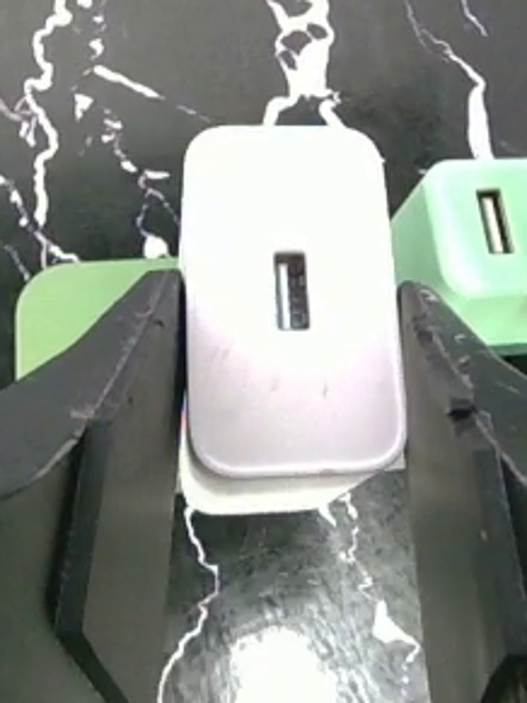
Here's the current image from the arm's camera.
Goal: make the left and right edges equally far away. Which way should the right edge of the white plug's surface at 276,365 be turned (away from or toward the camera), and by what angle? turn it 4° toward the camera
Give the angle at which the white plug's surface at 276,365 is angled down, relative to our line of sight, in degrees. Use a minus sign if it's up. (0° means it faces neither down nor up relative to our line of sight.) -16
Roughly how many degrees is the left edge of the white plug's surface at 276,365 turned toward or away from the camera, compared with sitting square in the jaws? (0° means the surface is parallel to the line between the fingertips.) 5° toward
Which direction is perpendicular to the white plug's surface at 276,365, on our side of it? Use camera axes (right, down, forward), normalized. [0.05, -0.29, -0.95]
